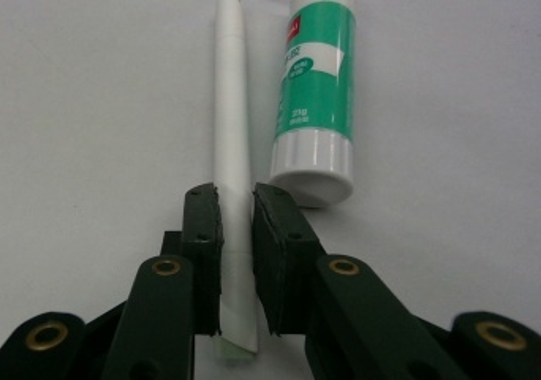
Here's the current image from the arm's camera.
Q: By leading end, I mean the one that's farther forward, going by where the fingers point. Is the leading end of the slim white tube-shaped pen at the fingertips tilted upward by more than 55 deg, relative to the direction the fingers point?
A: no
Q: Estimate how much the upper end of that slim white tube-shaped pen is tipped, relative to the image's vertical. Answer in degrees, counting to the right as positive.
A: -2
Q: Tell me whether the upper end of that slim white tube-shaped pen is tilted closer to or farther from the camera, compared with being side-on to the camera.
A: farther from the camera
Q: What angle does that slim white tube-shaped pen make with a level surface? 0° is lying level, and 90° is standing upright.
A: 2 deg
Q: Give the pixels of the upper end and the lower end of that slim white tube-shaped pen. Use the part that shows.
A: x=227, y=0 and x=240, y=357
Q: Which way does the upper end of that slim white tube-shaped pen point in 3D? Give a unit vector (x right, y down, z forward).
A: [-0.08, -0.88, 0.47]
